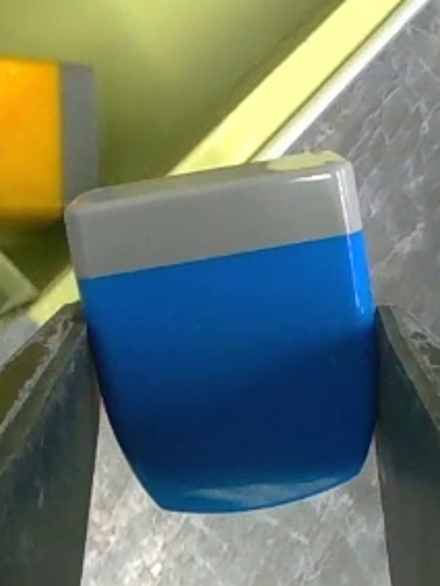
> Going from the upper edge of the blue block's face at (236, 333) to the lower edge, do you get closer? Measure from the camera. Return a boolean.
False
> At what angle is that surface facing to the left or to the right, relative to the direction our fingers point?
3° right.
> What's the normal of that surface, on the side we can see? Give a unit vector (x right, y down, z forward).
x=0.01, y=0.28, z=-0.96
